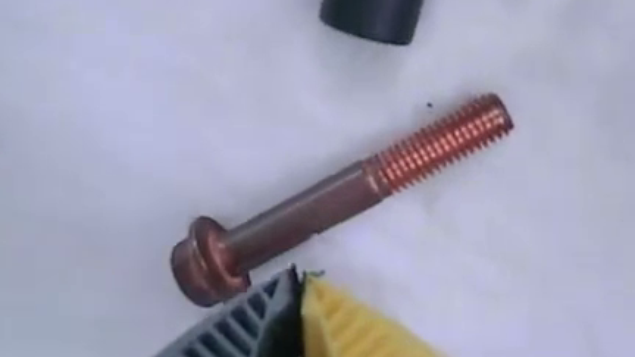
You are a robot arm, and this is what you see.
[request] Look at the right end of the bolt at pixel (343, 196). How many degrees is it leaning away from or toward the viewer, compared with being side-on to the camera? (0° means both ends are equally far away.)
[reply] toward by 15°
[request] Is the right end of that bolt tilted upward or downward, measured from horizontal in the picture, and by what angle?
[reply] up by 28°
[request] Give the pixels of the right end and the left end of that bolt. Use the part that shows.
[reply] (506, 109) and (177, 284)
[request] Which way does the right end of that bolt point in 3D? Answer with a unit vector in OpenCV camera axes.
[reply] x=0.85, y=-0.46, z=-0.25
